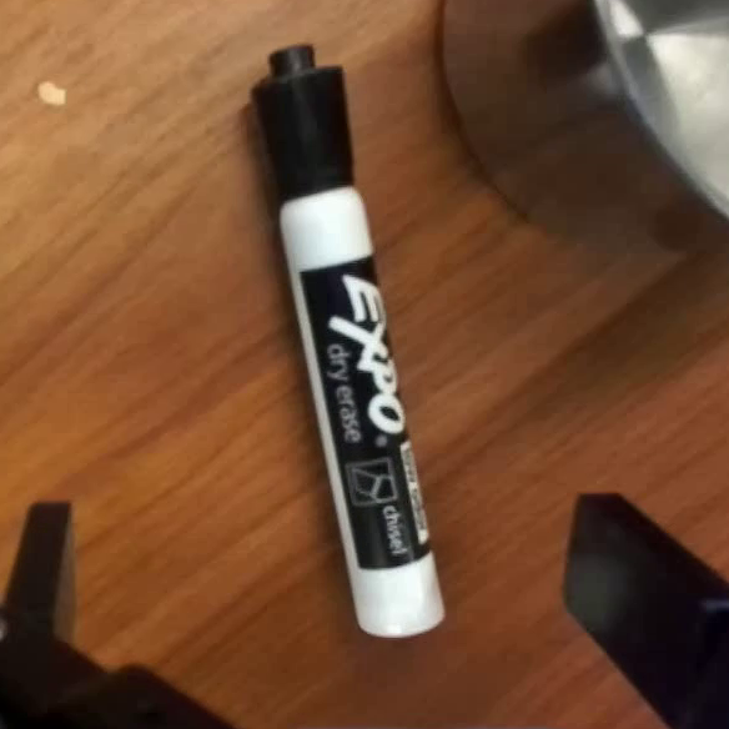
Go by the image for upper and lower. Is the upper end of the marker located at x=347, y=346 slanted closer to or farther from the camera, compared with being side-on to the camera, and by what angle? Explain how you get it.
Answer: Ends: upper x=290, y=47; lower x=403, y=636
Axis, lower to upper (right, down, forward): [-0.19, -0.97, -0.15]
Result: closer by 8°
